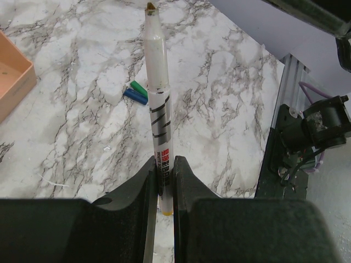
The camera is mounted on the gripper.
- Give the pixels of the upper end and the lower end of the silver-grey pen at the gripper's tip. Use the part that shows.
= column 151, row 2 and column 168, row 215
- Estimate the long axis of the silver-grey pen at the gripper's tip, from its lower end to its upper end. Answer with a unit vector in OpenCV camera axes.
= x=-0.03, y=-0.80, z=-0.60
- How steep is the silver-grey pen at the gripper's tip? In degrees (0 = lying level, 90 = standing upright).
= 51 deg
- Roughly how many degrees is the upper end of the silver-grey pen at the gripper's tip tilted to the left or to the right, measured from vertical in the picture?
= to the left by 5 deg
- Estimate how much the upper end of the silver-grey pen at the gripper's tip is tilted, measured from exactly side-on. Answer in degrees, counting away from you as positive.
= -41
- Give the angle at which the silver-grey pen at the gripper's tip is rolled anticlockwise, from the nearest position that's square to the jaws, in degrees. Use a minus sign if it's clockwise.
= 1
